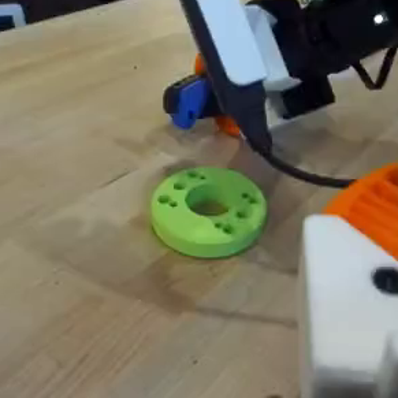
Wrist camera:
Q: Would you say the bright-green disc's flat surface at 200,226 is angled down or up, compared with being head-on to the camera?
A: up
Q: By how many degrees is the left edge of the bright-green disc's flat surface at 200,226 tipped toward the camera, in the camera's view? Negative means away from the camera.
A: 2
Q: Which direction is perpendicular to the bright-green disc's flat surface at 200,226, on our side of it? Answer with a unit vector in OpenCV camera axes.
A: (0.03, -0.74, -0.68)
